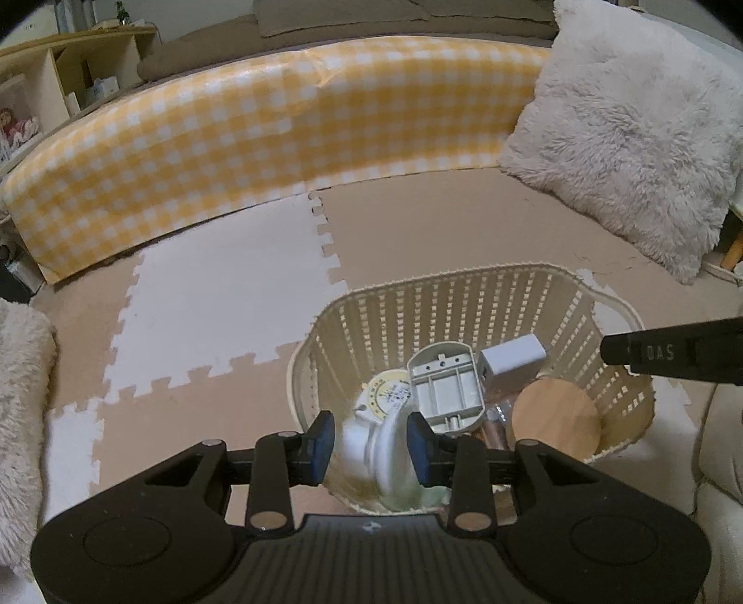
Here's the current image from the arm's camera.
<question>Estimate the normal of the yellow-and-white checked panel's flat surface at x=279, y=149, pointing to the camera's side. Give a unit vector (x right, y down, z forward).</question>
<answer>(0.26, 0.78, -0.57)</answer>
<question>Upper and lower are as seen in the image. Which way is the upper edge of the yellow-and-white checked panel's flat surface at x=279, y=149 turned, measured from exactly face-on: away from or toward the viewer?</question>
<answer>Toward the viewer</answer>
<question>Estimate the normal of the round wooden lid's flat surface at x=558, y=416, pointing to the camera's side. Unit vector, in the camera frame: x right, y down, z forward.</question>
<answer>(-0.09, -0.69, -0.72)</answer>
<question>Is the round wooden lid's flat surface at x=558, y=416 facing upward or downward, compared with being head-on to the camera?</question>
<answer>Upward</answer>
